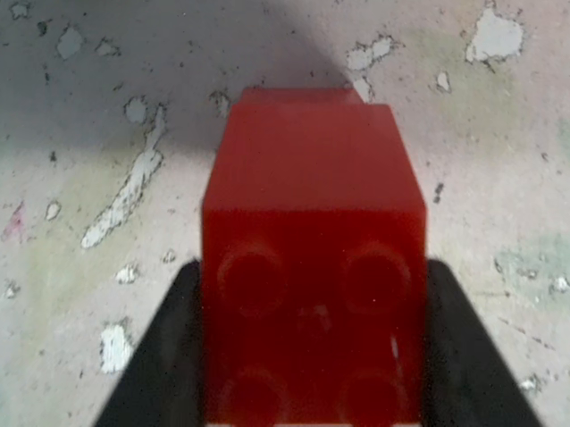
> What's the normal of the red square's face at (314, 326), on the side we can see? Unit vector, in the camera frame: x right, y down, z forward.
x=-0.04, y=0.38, z=-0.92
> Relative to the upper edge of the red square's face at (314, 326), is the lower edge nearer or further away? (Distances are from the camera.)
Further away
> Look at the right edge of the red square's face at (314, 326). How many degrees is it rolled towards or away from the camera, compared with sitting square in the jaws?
0 degrees
